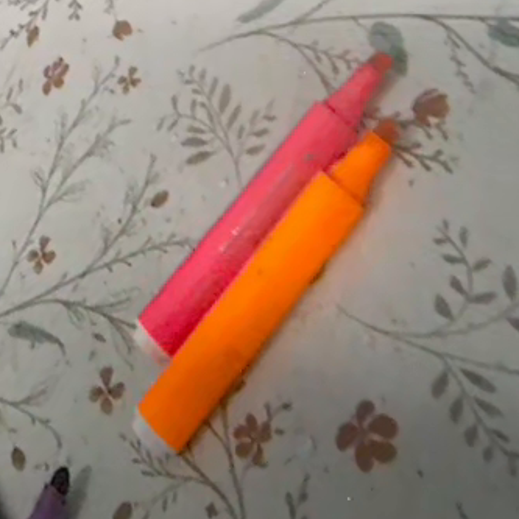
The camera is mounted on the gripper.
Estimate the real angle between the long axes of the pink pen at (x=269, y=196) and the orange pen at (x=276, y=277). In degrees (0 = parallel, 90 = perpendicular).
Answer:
2°
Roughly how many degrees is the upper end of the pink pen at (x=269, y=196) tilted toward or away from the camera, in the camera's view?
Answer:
Toward by 1°
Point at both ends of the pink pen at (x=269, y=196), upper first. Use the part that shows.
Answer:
(x=386, y=56) and (x=151, y=336)
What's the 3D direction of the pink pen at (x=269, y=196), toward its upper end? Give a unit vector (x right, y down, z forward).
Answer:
[0.68, -0.73, -0.05]
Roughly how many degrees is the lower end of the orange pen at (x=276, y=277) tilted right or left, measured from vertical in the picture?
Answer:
Left by 38°
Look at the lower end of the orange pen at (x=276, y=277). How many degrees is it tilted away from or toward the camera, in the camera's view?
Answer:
Away by 2°
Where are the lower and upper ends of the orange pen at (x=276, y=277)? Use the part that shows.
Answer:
(x=156, y=433) and (x=393, y=125)
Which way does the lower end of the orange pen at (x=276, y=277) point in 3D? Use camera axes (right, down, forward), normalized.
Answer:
[-0.66, 0.75, 0.03]
